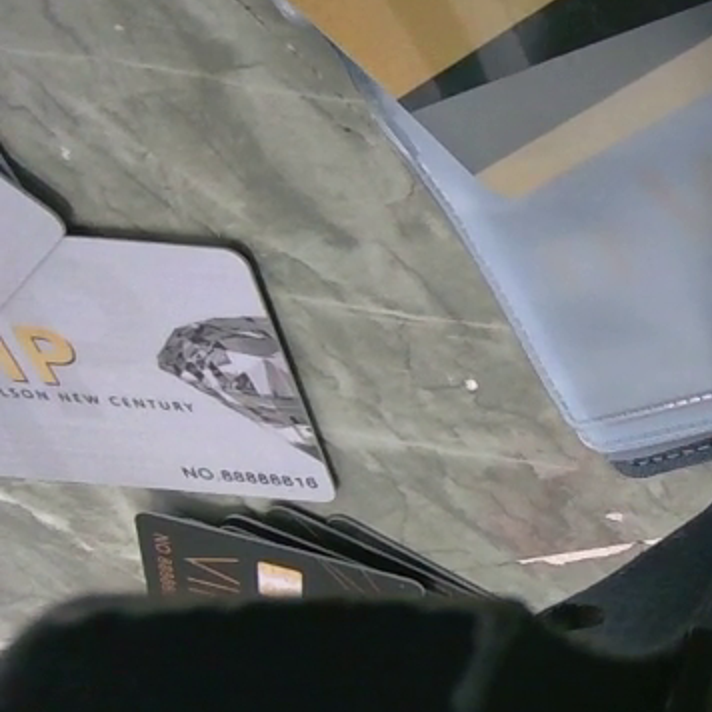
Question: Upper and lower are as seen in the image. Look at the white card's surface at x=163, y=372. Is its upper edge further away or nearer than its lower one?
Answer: Nearer

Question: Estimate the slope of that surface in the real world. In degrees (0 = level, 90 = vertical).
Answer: 0 deg

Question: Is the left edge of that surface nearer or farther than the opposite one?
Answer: Farther

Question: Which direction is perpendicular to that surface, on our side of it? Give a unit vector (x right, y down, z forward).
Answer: x=-0.44, y=0.59, z=-0.68

